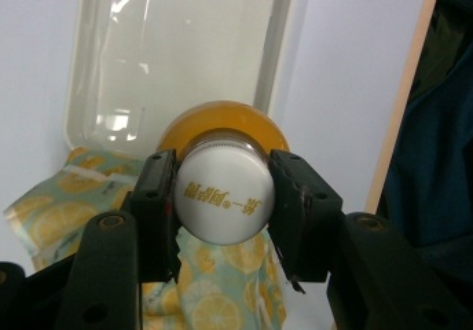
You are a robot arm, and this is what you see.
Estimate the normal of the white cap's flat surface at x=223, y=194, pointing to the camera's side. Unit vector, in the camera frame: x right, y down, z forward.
[0.08, 0.23, -0.97]
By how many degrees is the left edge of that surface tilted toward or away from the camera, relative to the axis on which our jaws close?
away by 3°
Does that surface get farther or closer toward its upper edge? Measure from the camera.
closer
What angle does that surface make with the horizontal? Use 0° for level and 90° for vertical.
6°
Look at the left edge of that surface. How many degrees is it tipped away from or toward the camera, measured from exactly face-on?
toward by 2°
